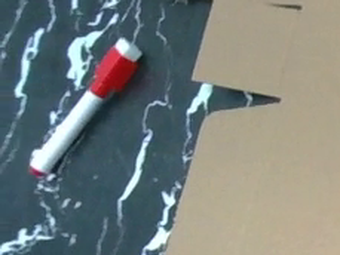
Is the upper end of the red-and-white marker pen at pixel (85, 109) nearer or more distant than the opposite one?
nearer
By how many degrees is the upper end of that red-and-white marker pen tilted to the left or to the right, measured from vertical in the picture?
to the right by 38°
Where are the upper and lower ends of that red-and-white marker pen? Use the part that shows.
(135, 45) and (34, 174)
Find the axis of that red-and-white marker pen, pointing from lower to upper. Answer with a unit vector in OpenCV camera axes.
[0.56, -0.77, -0.31]
